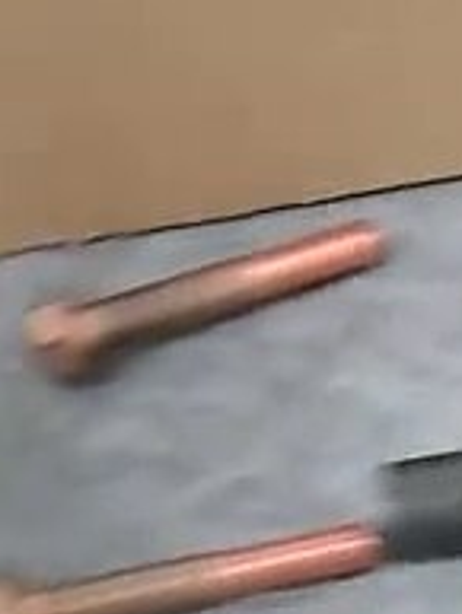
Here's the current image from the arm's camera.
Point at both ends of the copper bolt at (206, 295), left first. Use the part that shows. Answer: (29, 353) and (386, 236)
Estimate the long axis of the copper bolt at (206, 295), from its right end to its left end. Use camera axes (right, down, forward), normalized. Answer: (-0.94, 0.30, -0.15)
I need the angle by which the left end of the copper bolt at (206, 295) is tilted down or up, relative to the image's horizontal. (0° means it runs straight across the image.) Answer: Down by 18°.
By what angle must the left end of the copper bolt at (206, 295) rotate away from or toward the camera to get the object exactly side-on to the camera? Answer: Turn it away from the camera by 8°.
